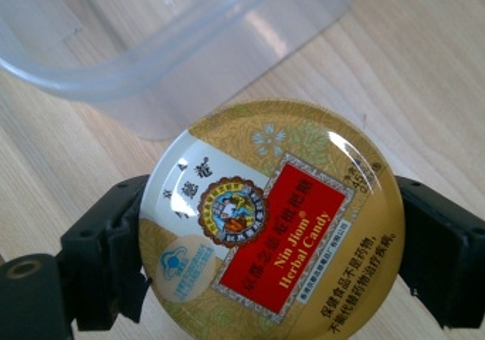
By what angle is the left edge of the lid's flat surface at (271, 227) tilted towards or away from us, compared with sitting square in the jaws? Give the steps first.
Normal (right, down, forward): x=-0.01, y=0.05, z=-1.00
Line between the fingertips: x=1.00, y=0.01, z=0.02
Result: away by 2°
